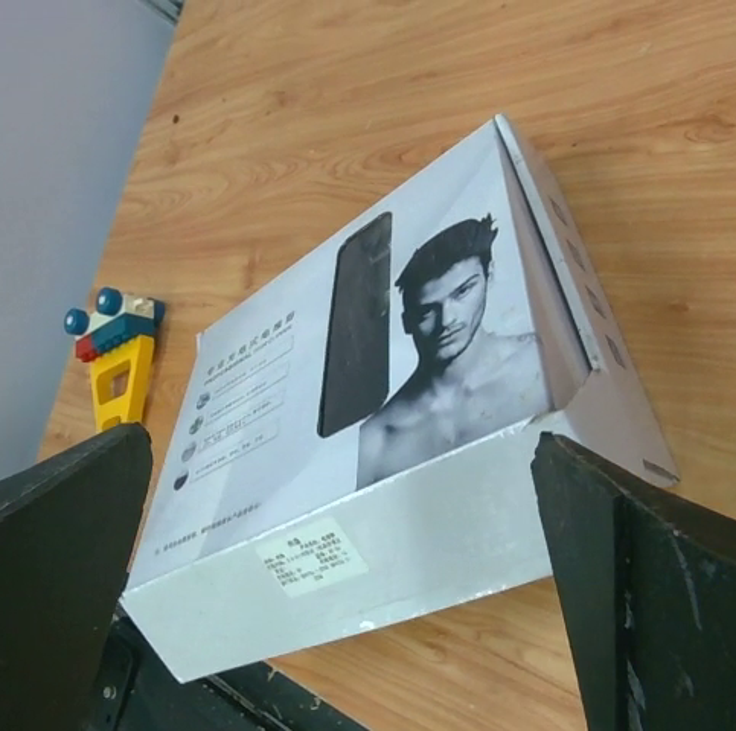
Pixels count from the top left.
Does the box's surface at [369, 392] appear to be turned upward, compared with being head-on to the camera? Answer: yep
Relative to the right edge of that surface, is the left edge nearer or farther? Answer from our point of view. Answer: farther
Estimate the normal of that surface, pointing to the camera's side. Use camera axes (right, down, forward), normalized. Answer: [-0.66, -0.53, -0.53]
